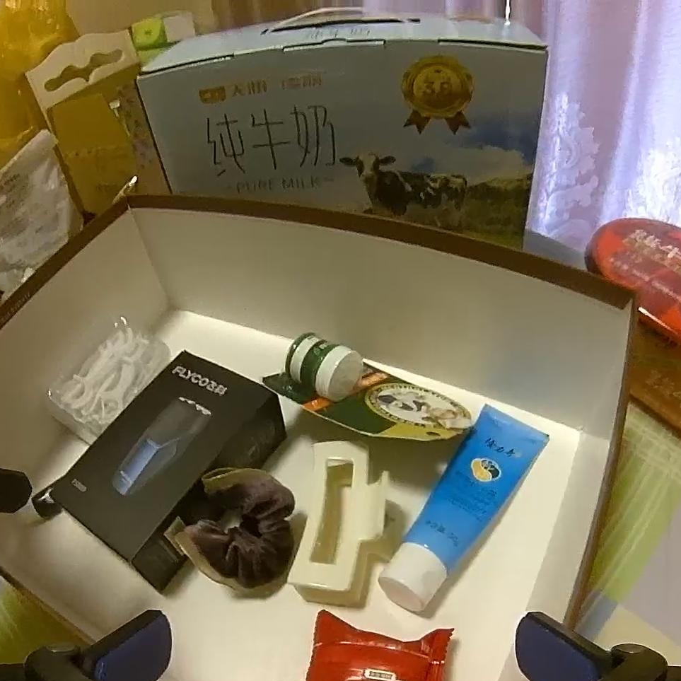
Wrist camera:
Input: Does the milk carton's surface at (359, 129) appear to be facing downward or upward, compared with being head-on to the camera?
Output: downward
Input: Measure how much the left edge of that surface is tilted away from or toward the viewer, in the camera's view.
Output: 3° away from the viewer
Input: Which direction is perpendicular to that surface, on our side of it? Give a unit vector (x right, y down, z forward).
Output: [-0.07, 0.70, -0.71]
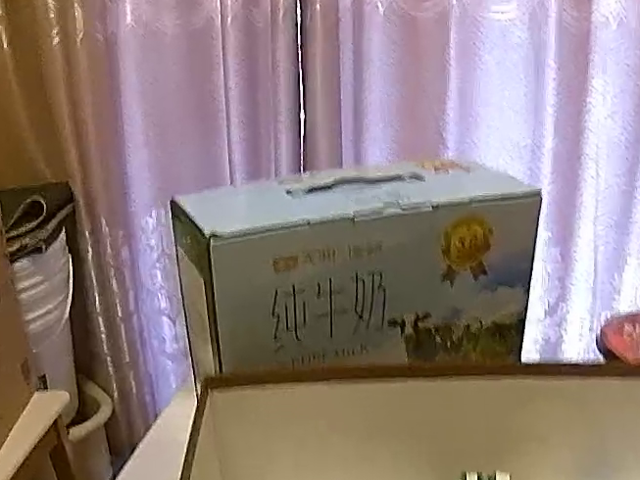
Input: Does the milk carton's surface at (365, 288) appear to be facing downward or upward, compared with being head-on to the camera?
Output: downward
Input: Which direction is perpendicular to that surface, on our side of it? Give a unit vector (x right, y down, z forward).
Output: [0.39, 0.29, -0.87]
